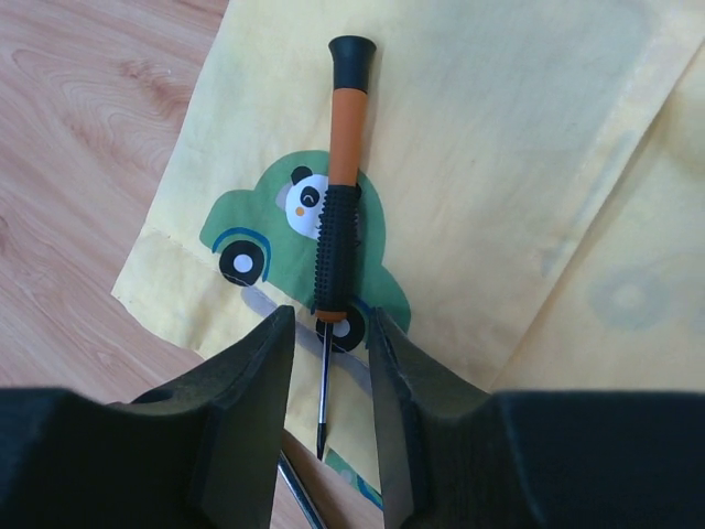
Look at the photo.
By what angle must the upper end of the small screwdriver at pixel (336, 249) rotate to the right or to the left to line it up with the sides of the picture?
Turn it 5° to the left
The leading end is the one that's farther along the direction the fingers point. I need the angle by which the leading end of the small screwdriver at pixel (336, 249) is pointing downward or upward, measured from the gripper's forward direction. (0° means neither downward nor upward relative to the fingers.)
46° upward
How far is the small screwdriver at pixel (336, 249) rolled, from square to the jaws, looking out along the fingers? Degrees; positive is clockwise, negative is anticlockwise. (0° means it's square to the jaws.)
7
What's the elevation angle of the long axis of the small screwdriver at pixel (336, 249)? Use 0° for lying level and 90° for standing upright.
1°
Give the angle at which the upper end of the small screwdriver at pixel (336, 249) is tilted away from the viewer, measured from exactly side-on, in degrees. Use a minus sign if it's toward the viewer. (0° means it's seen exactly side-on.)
-5
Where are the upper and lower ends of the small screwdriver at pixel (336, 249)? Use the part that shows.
(355, 35) and (318, 458)
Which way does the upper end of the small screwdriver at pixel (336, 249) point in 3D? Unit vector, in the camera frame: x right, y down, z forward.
x=0.09, y=-0.99, z=-0.10
